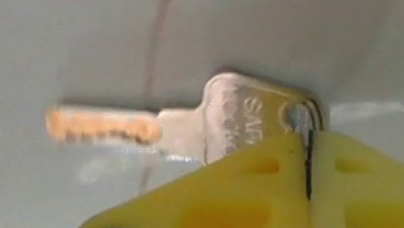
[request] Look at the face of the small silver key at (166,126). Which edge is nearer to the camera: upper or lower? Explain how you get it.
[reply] Normal (right, down, forward): x=-0.26, y=0.58, z=-0.77
Result: upper
